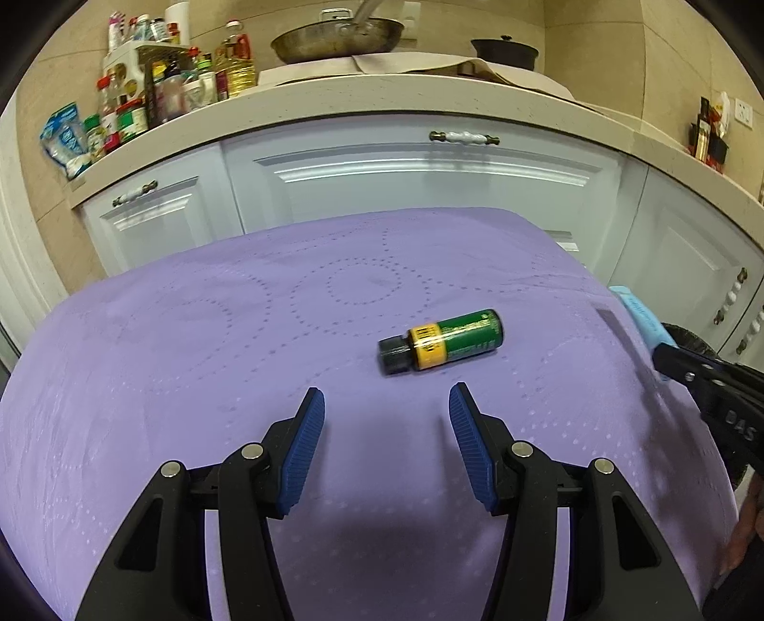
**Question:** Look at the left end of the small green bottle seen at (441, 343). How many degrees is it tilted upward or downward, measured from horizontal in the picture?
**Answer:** 17 deg downward

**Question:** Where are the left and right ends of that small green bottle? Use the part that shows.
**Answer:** (380, 361) and (501, 324)

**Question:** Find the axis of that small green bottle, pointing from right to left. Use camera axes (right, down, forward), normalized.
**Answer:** (-0.96, 0.28, 0.01)

